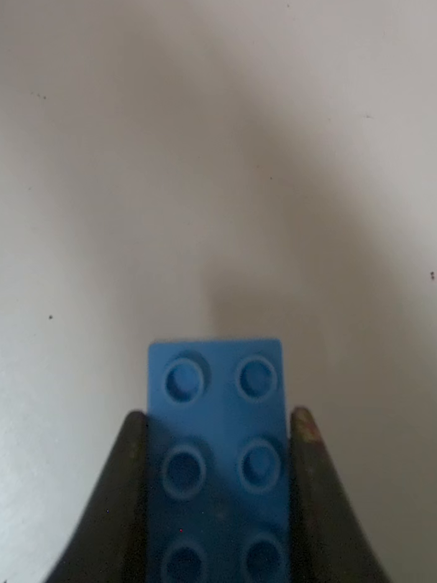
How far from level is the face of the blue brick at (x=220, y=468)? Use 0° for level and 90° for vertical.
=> 13 degrees.
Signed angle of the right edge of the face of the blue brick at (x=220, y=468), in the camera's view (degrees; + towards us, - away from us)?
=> -1
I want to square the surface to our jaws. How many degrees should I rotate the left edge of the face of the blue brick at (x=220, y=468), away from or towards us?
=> 0 degrees.
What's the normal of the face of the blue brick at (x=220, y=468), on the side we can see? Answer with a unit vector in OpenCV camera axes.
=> (0.01, -0.08, -1.00)
